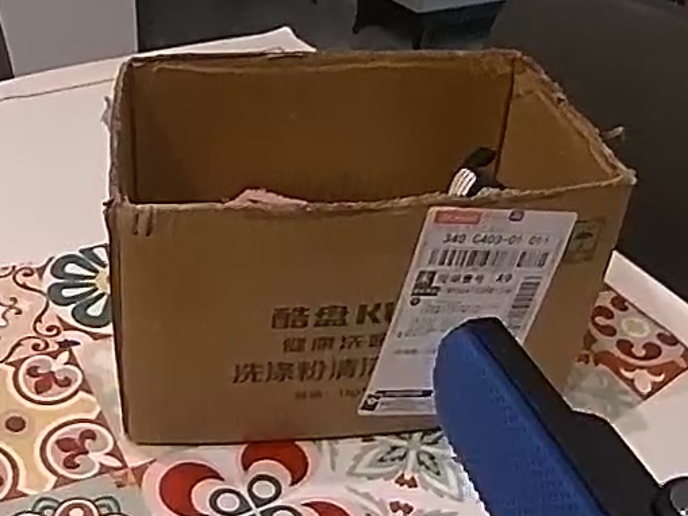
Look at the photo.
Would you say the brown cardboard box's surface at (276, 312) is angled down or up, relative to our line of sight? Down.
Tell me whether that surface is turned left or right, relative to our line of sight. Right.
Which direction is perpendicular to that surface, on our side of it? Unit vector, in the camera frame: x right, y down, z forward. x=0.18, y=0.62, z=-0.76
